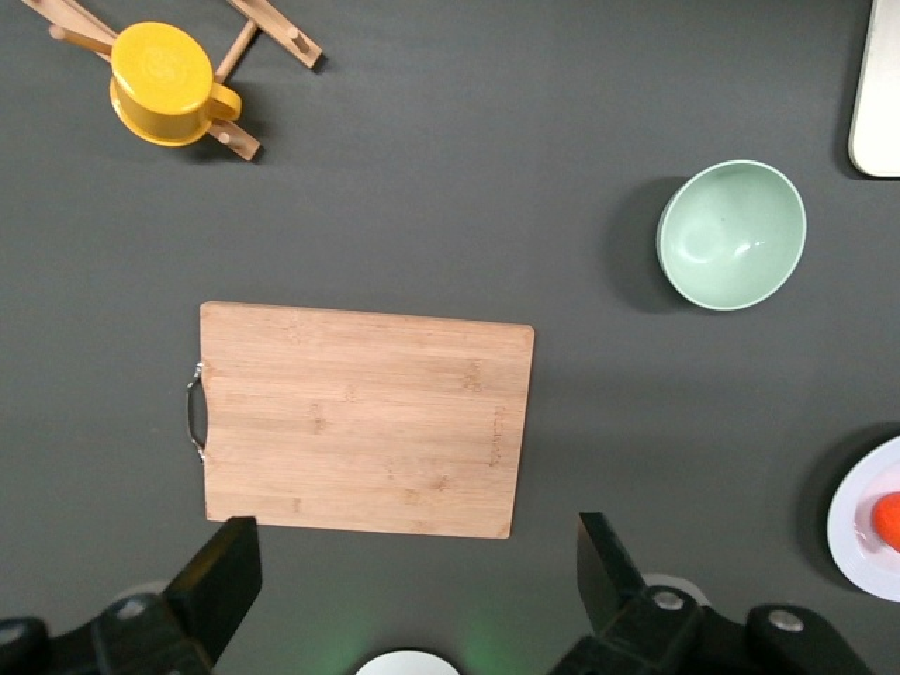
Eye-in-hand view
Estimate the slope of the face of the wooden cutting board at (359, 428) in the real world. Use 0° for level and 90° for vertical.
1°
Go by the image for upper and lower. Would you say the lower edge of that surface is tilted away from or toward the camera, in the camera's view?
Away
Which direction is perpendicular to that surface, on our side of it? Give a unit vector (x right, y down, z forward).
(0.01, 0.23, -0.97)
